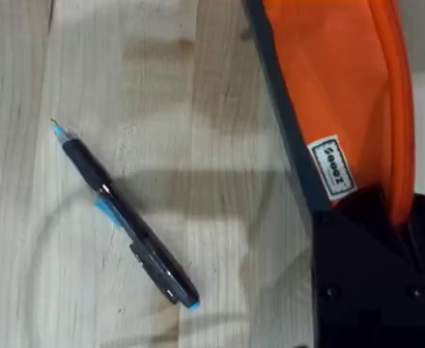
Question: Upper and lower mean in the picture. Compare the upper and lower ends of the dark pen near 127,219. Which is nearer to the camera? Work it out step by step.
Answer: Ends: lower 193,309; upper 53,119
Axis, upper to lower (right, down, forward): (0.57, 0.81, -0.15)
Result: the lower end

